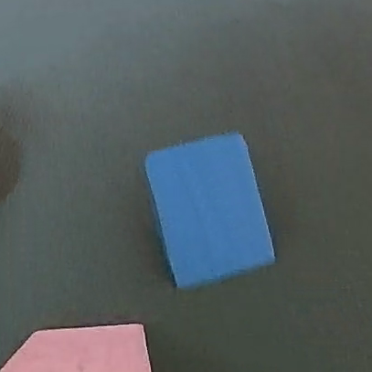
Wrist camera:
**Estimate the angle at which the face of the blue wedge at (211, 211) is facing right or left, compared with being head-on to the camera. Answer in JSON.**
{"direction": "right", "degrees": 23}

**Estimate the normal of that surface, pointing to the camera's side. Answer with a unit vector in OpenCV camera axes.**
[0.35, -0.10, -0.93]

